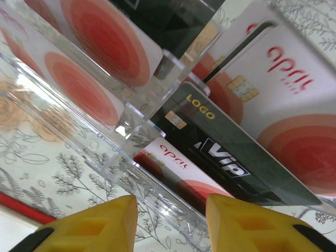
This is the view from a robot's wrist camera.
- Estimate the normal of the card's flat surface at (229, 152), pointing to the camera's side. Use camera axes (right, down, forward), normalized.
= [-0.46, 0.65, -0.60]
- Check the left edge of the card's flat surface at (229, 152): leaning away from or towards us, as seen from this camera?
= away
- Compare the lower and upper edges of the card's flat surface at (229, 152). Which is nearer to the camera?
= upper
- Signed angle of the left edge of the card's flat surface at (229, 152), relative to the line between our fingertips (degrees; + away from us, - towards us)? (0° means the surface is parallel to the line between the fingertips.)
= 28
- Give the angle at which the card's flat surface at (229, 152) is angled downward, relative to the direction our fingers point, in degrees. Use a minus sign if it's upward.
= 22
